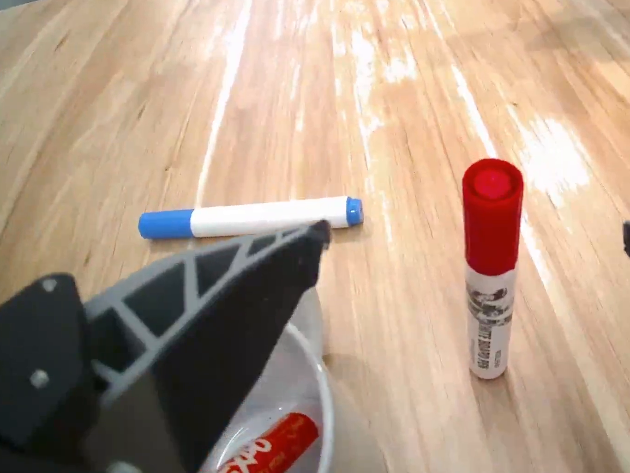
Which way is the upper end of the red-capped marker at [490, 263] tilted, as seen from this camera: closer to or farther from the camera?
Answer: Closer.
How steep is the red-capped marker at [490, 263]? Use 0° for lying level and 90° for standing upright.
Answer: 87 degrees.
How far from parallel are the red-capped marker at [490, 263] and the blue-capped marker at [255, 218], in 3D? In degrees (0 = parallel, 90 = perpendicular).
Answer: 89 degrees.
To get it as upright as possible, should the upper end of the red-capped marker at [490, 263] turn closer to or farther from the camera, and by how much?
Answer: Turn it 3 degrees closer to the camera.
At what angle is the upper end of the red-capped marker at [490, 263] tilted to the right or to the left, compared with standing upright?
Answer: 0 degrees.
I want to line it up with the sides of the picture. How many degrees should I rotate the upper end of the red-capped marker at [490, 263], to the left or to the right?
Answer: Turn it 2 degrees left.
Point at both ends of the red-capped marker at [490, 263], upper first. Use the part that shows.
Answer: [493, 158] and [487, 378]
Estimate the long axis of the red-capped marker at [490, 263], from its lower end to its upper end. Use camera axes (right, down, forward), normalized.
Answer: (-0.24, -0.61, -0.75)
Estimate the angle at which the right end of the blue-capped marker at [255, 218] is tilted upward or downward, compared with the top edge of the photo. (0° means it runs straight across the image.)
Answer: 6 degrees up.
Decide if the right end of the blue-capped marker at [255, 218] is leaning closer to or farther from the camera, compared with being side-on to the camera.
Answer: Closer.
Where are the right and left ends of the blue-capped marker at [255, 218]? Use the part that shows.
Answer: [362, 206] and [138, 228]
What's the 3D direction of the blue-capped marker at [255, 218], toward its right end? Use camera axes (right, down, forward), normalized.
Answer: (0.96, -0.09, -0.26)
